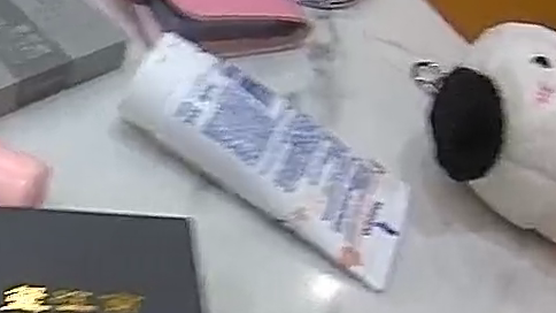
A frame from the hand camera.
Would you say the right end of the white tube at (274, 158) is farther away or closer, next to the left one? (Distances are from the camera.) Farther away.
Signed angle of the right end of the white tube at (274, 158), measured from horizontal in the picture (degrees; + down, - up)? 36
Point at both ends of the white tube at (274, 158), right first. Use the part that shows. (406, 256) and (137, 64)
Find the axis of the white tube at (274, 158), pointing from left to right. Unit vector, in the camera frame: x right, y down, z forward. x=0.81, y=0.56, z=0.16
